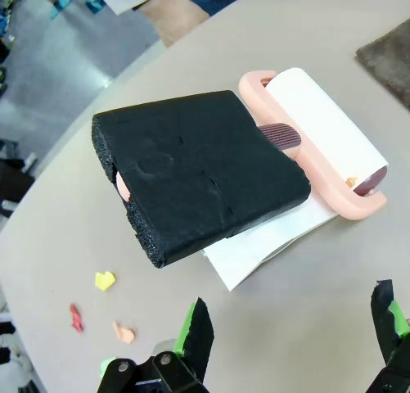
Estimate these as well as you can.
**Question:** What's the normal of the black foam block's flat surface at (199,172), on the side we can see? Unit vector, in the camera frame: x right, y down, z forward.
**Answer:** x=0.23, y=-0.54, z=-0.81

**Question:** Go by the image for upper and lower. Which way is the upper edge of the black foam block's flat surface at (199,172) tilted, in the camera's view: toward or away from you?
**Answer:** Away

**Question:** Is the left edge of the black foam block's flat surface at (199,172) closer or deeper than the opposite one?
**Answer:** Closer

